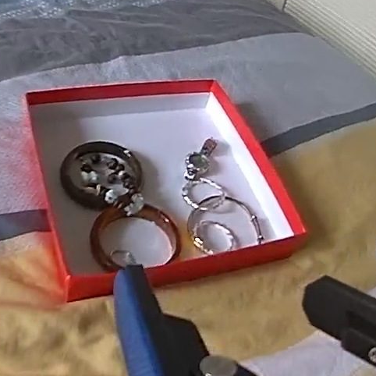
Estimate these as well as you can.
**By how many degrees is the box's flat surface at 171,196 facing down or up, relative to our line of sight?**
Up by 41°

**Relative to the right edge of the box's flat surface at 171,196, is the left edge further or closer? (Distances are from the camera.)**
Closer

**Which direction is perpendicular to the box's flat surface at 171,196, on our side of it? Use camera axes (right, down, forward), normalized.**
(0.25, -0.65, -0.71)

